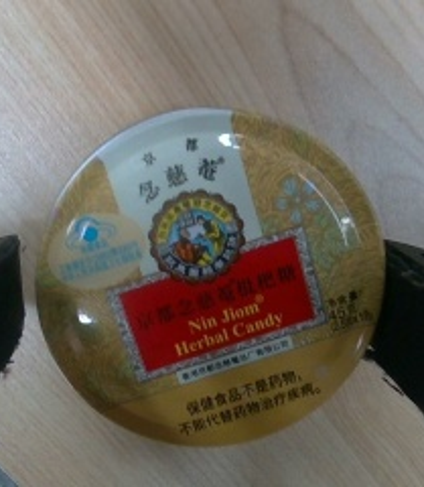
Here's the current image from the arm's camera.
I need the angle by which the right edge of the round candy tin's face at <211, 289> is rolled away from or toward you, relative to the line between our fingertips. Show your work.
Normal (right, down, forward): (0.16, 0.20, -0.97)
Line between the fingertips: (0.99, 0.01, 0.15)
Result: 1° away
